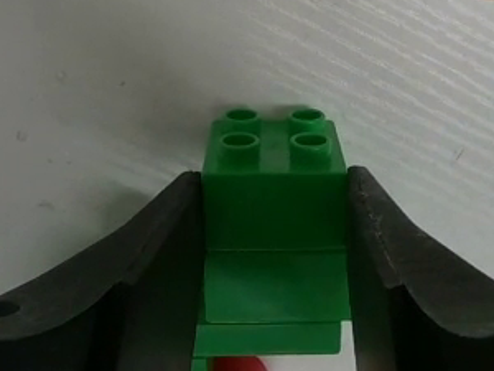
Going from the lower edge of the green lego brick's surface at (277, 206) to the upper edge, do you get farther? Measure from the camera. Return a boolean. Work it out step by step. Normal (right, down, forward): (0.00, 0.46, -0.89)
Result: false
